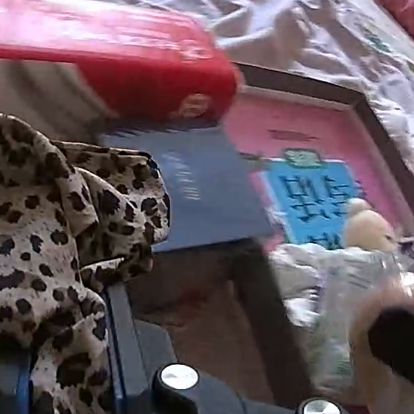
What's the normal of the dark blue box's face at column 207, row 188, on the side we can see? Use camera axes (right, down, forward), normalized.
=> [0.42, -0.56, -0.71]
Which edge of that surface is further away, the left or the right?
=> right
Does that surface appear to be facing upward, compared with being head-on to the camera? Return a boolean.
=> true
